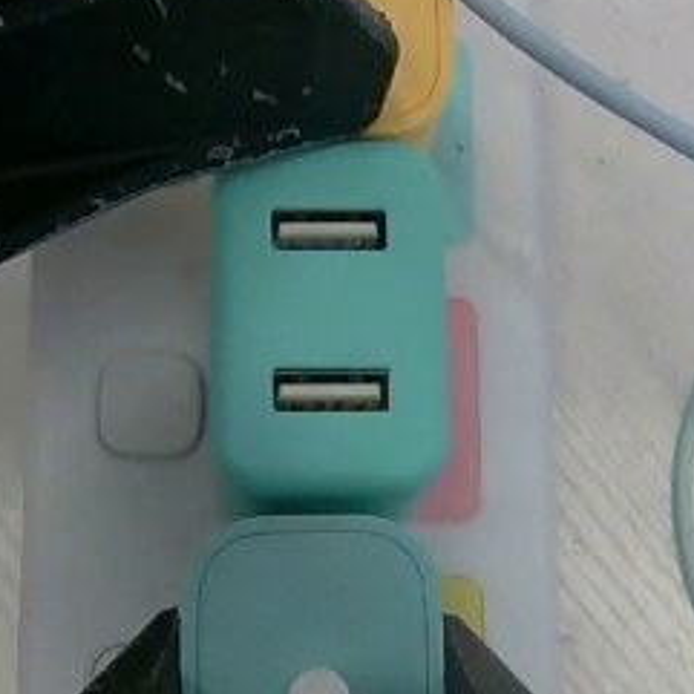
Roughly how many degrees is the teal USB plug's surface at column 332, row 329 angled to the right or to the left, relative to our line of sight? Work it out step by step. Normal (right, down, forward): (0.01, -0.21, -0.98)
Result: 0°
